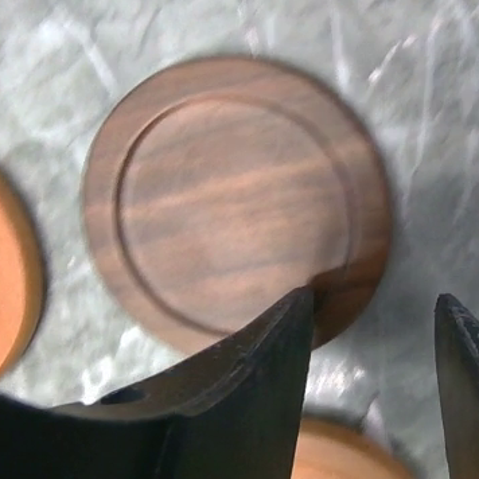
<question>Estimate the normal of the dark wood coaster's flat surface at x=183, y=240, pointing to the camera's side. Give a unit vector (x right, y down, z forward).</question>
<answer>(-0.27, 0.12, -0.95)</answer>
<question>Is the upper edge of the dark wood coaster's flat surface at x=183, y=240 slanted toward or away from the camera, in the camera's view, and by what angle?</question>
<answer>7° toward the camera</answer>
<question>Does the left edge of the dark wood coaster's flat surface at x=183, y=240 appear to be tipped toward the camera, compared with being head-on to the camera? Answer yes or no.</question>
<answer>no</answer>
